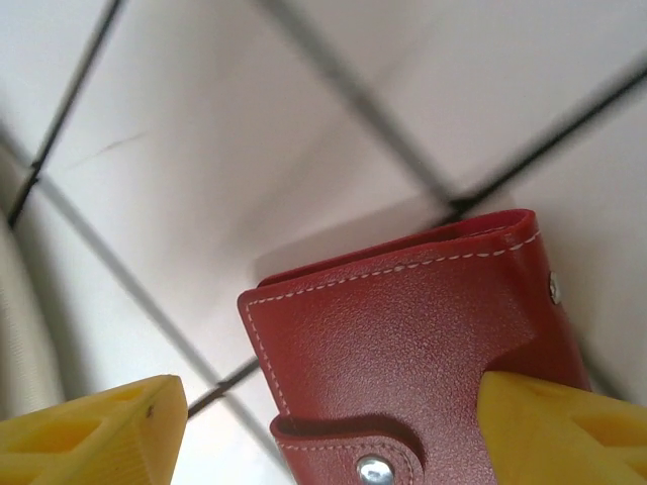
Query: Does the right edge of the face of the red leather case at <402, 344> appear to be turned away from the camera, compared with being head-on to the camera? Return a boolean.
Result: False
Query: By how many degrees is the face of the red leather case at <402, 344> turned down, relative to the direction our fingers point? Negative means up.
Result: -8
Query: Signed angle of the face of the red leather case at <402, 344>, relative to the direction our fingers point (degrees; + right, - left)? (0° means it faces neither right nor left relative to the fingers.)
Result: -19
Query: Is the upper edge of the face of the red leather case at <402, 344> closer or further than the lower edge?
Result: Closer
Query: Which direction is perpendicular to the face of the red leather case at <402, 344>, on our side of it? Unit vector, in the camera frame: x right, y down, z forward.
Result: [-0.33, 0.29, -0.90]
